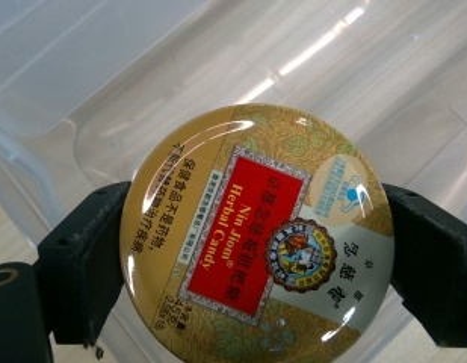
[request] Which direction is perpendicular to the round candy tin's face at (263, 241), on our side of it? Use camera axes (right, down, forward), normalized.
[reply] x=0.03, y=-0.10, z=-0.99
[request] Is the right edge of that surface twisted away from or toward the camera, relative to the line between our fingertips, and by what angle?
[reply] 0°
